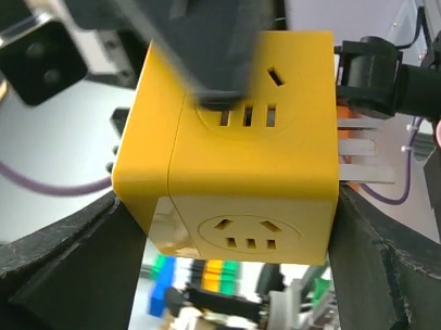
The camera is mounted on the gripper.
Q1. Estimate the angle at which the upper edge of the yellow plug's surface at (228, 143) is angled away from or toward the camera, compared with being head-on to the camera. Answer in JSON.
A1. {"direction": "away", "degrees": 33}

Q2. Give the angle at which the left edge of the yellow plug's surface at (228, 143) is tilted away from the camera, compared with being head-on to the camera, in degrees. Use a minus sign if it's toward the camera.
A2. 7

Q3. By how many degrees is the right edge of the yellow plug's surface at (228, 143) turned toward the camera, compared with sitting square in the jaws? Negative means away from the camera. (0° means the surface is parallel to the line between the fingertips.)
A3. 3

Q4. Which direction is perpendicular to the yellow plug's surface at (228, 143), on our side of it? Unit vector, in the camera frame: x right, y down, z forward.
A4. x=-0.12, y=-0.50, z=-0.86

